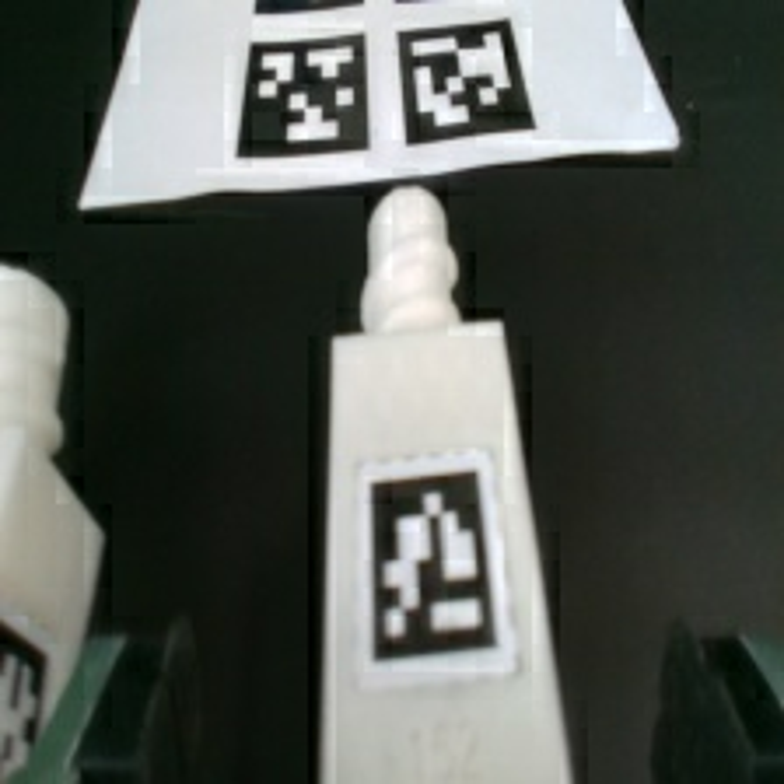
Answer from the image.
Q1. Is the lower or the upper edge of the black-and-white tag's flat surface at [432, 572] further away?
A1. upper

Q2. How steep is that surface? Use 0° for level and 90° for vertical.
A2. 1 degree

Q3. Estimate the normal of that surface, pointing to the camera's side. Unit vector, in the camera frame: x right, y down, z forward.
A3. [-0.04, -0.69, -0.72]

